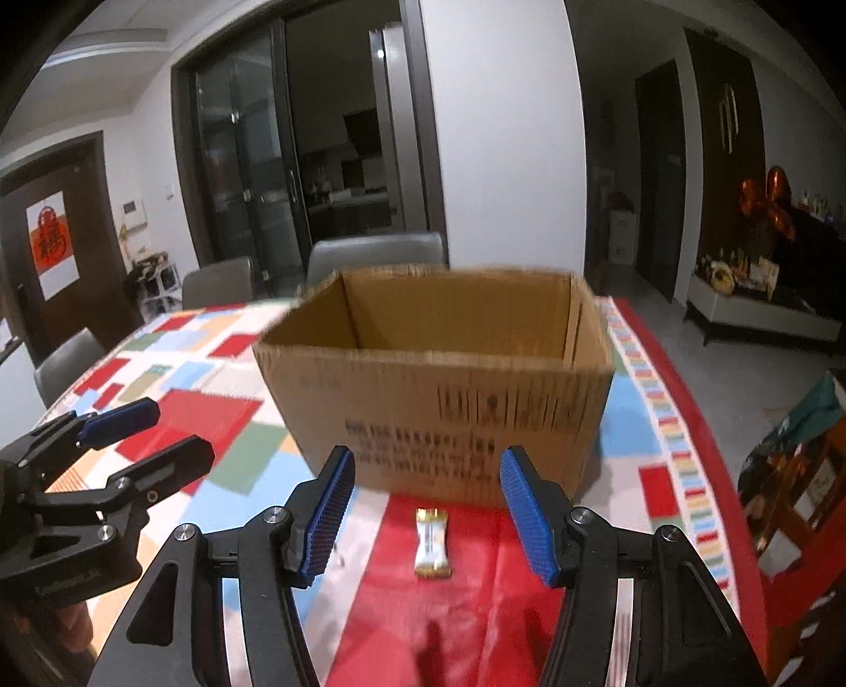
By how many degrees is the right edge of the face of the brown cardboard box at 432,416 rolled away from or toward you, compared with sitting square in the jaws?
15° toward
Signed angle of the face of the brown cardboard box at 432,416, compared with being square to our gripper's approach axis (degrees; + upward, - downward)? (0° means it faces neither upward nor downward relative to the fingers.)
-22
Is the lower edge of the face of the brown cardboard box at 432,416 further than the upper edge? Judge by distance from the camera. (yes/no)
yes
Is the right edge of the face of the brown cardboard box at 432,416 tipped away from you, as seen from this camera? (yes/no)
no
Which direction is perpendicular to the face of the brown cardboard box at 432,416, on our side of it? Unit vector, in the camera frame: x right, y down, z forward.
(-0.27, 0.53, -0.80)
